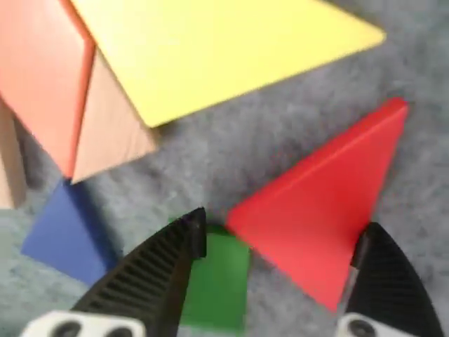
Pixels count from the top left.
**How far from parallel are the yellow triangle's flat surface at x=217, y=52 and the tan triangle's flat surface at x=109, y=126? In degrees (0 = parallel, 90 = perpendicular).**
2°

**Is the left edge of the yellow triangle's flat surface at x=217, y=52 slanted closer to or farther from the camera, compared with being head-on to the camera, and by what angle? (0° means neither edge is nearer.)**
4° farther from the camera

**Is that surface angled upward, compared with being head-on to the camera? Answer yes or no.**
no

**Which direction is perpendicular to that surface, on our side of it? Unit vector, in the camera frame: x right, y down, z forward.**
x=-0.06, y=0.57, z=-0.82

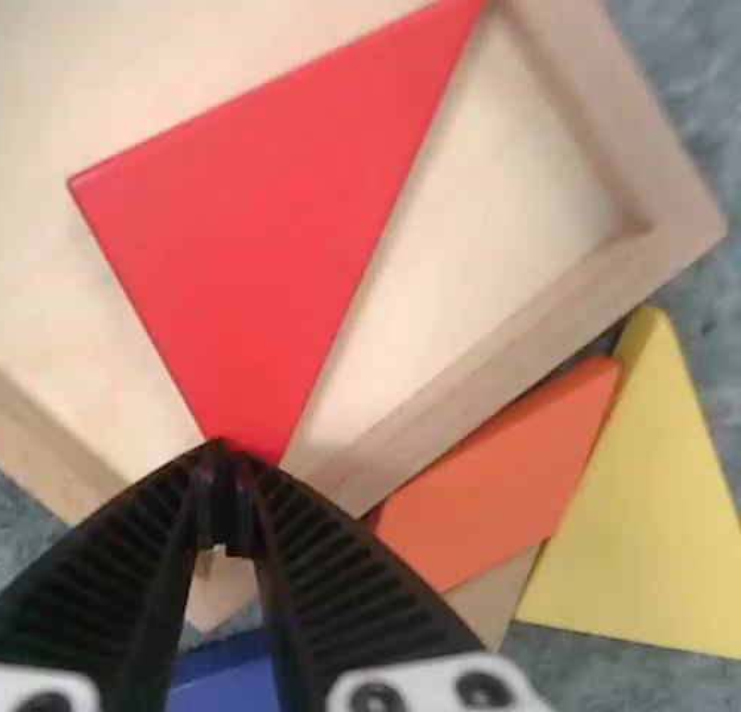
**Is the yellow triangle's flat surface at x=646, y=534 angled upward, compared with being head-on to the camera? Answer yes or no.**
no

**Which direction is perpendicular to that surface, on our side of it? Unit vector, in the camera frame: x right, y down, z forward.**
x=0.26, y=0.36, z=-0.90

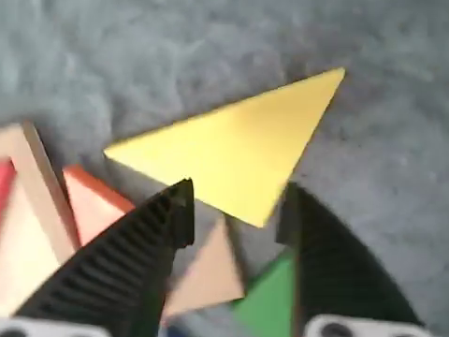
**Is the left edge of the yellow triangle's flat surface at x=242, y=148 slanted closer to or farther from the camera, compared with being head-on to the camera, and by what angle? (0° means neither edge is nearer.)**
0°

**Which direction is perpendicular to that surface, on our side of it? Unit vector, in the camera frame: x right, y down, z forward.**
x=-0.04, y=0.27, z=-0.96

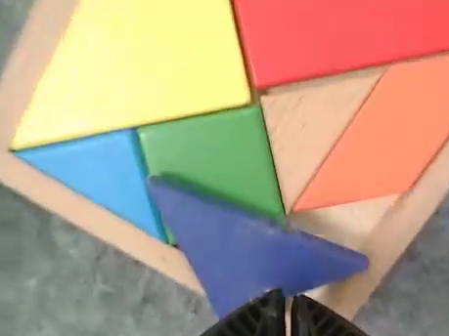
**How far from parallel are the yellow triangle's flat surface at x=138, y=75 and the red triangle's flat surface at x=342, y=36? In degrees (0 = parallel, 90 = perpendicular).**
3°

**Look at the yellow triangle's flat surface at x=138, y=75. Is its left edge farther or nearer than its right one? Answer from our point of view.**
farther

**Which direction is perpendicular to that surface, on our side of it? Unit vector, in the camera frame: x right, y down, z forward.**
x=-0.17, y=0.17, z=-0.97

